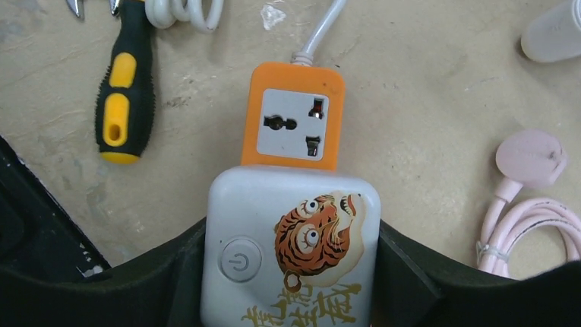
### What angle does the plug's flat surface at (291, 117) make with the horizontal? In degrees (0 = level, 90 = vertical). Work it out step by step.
Normal (right, down, forward): x=0.05, y=-0.06, z=-1.00
Up: x=0.10, y=-0.08, z=-0.99
Result: 3°

